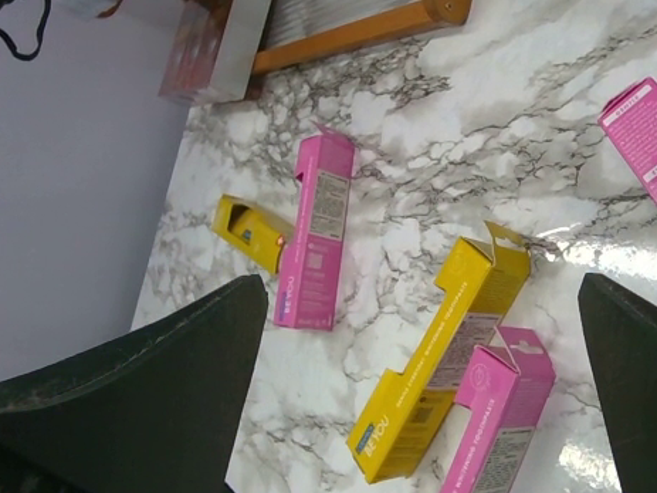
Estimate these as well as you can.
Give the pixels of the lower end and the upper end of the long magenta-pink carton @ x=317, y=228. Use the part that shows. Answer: x=304, y=329 and x=329, y=128
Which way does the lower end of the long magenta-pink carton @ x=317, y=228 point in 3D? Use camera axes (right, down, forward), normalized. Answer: x=-0.11, y=0.98, z=-0.14
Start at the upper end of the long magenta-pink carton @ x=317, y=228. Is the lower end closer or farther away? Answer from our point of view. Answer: closer
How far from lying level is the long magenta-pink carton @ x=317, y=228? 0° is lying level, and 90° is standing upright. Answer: 1°
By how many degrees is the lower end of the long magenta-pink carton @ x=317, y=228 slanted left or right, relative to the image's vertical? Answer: 7° left
